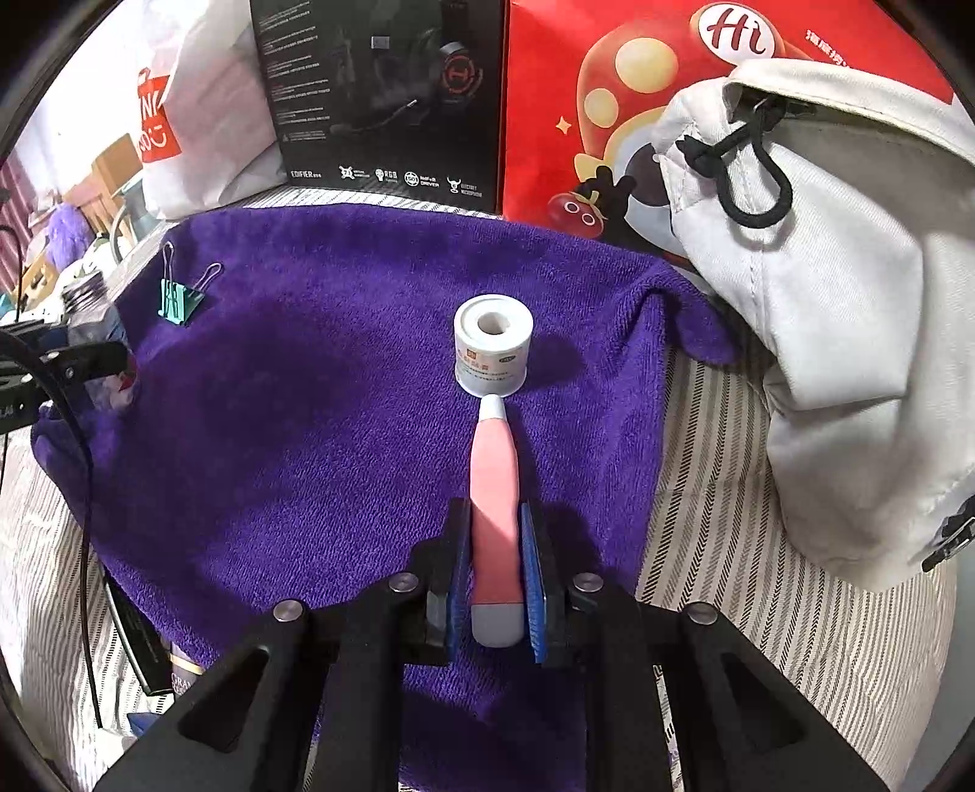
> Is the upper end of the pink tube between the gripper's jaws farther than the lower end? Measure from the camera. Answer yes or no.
yes
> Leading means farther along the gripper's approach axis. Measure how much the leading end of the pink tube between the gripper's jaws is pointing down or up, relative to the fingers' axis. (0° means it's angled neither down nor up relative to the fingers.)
45° up
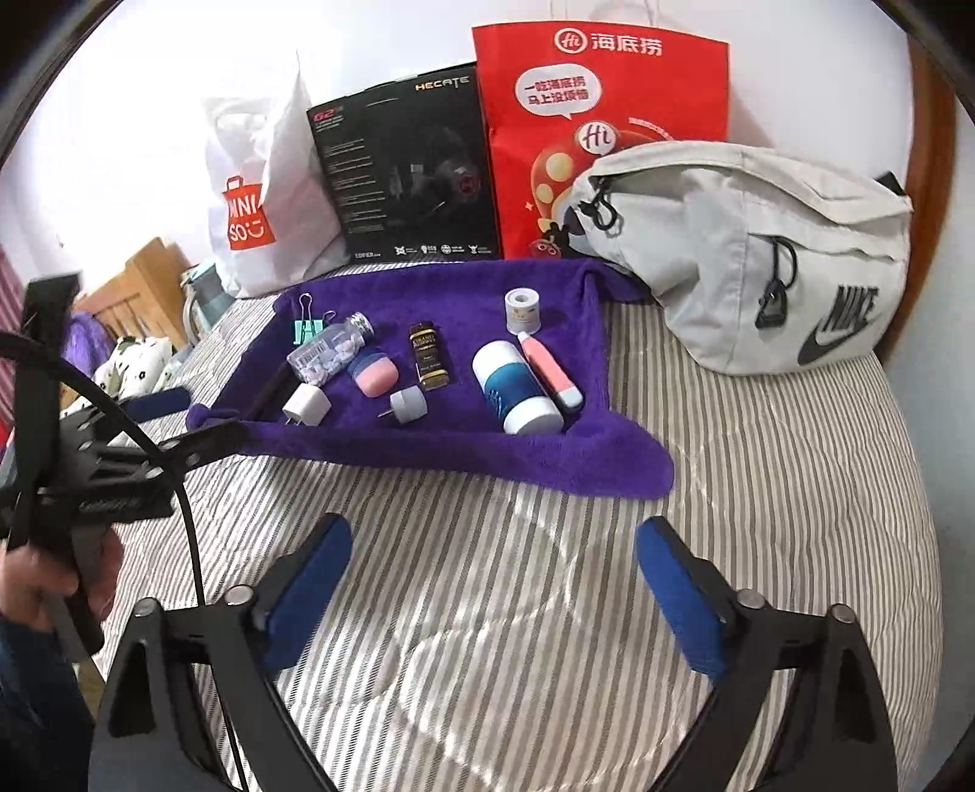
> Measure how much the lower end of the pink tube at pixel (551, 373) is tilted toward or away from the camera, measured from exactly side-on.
40° toward
